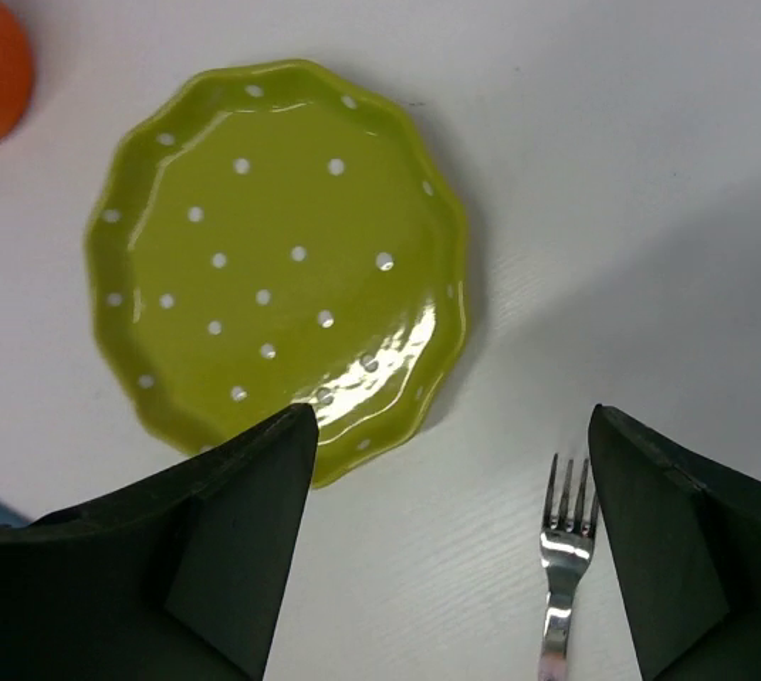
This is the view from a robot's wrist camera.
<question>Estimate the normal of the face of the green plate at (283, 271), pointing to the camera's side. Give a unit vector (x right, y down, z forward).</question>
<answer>(-0.34, 0.07, -0.94)</answer>
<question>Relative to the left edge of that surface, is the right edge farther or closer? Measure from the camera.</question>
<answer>closer</answer>
